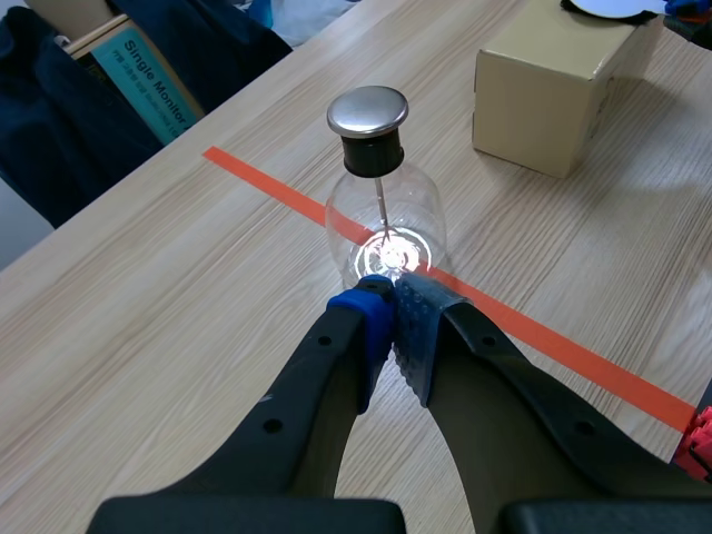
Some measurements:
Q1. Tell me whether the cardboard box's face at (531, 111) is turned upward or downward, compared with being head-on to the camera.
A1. downward

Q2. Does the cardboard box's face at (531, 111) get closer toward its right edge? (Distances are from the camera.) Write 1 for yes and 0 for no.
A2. 1

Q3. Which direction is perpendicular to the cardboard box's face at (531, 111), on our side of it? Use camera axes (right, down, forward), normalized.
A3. x=-0.63, y=0.69, z=-0.36

